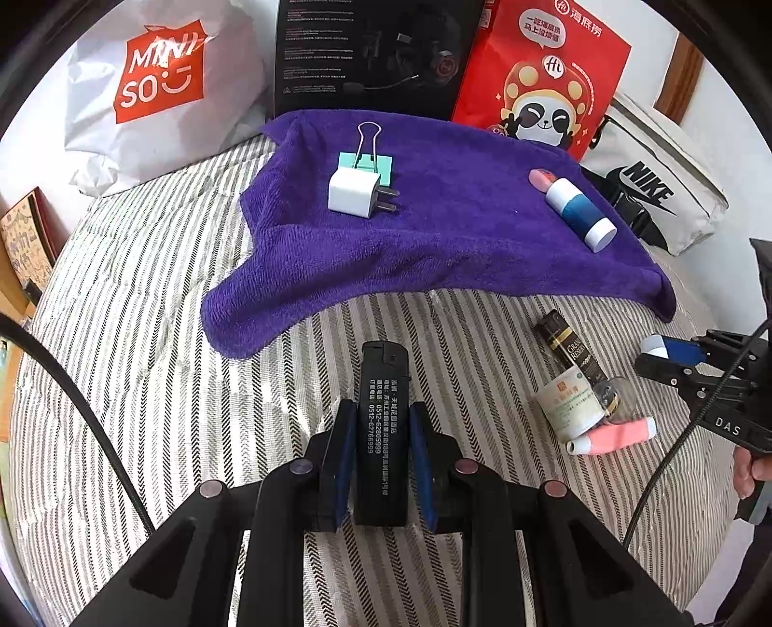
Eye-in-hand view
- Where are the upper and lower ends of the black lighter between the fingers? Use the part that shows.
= <384, 341> and <382, 526>
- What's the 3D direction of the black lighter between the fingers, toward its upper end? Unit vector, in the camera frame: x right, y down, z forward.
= [0.01, -0.86, 0.50]
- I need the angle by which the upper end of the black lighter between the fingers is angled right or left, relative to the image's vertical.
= 1° right
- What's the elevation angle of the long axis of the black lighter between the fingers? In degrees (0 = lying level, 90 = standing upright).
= 5°
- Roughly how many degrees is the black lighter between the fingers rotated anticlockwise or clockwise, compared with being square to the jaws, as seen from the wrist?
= 1° clockwise
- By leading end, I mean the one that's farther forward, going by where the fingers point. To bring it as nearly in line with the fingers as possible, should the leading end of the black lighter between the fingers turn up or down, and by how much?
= turn it 48° down
